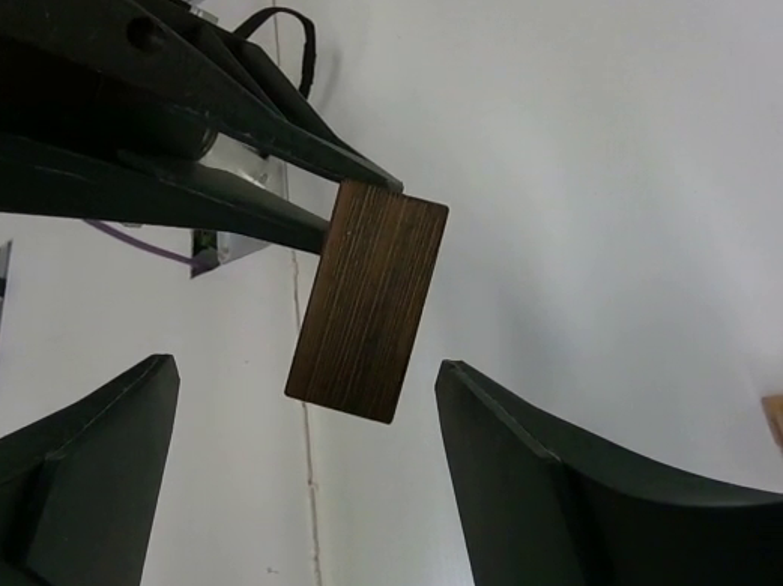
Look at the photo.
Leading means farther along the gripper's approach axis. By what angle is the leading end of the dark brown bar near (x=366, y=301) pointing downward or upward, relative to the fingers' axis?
41 degrees upward

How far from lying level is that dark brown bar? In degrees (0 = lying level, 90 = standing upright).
9 degrees

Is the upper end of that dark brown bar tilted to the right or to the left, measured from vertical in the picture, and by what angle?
13 degrees to the right

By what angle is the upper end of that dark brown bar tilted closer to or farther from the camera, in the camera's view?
1 degree farther from the camera

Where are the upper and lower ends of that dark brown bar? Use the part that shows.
(x=392, y=190) and (x=340, y=411)

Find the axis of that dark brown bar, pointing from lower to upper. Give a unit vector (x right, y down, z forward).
x=0.23, y=-0.97, z=0.03

